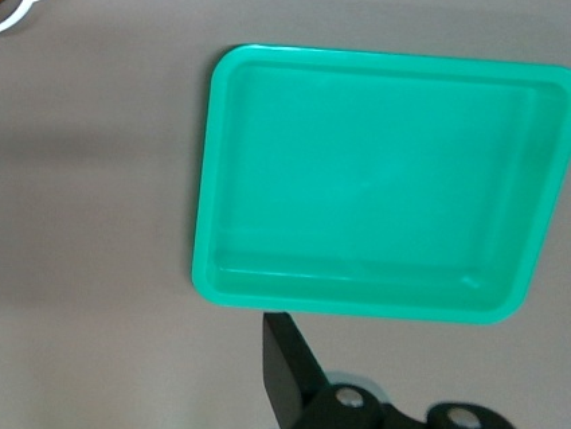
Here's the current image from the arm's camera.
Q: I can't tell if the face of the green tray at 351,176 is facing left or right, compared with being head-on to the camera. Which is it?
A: Right.
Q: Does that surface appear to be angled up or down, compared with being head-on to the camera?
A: Down.
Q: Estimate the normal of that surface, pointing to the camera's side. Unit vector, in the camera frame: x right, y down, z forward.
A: [0.20, 0.42, -0.88]
